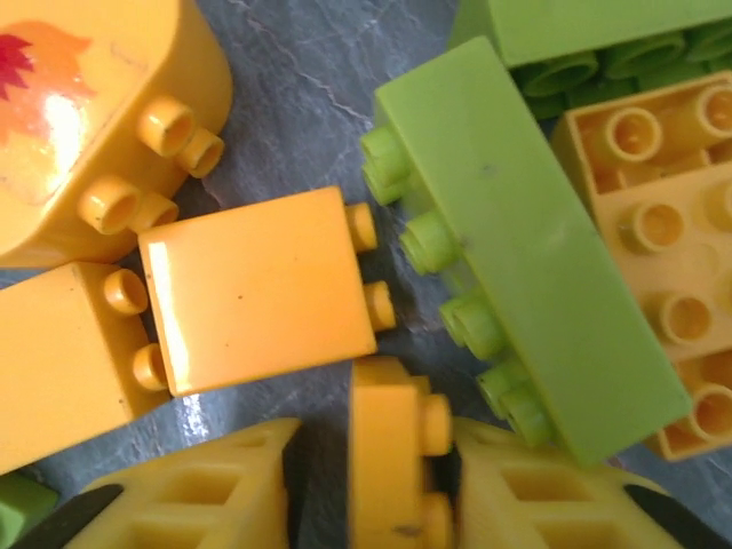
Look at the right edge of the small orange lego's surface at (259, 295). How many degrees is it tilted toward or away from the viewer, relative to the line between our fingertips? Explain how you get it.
Normal (right, down, forward): [0.00, -0.04, -1.00]
Line between the fingertips: [1.00, 0.00, -0.01]
Result: 1° away from the viewer
